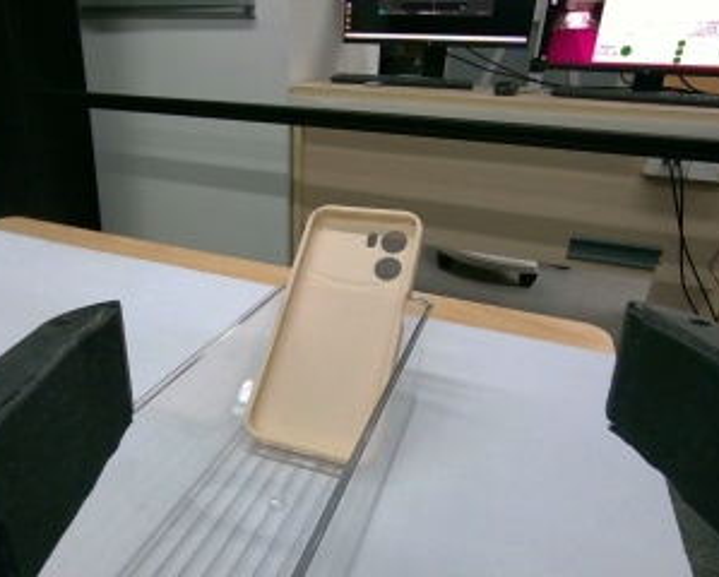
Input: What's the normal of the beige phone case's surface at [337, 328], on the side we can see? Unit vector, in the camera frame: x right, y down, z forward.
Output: [-0.10, -0.51, -0.86]
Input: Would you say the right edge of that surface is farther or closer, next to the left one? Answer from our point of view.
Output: Closer.
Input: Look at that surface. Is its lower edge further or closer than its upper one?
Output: Closer.
